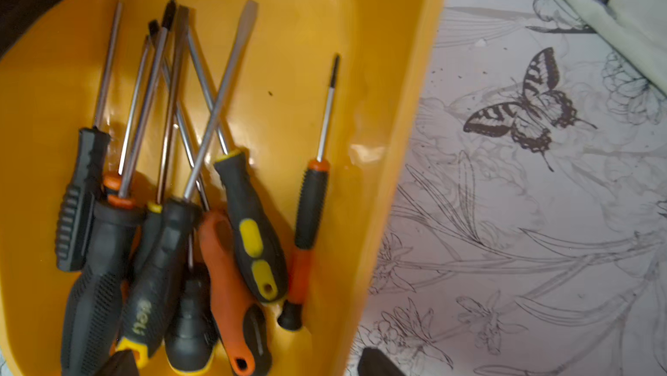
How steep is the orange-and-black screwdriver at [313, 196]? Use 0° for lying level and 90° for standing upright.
12 degrees
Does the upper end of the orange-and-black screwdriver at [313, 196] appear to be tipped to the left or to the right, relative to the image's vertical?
right
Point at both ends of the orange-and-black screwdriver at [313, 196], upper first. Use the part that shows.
[338, 54] and [289, 330]
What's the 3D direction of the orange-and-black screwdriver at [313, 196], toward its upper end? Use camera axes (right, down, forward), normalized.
(0.18, -0.98, 0.01)
